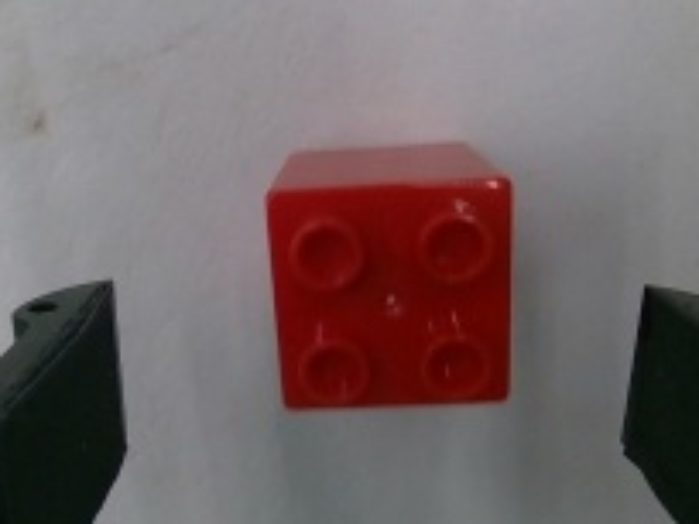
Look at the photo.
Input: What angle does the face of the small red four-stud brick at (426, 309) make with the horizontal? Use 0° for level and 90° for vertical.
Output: 1°
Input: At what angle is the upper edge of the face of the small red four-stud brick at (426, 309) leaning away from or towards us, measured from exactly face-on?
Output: towards by 18°
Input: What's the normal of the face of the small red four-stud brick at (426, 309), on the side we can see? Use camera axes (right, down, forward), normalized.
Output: x=0.01, y=0.24, z=-0.97
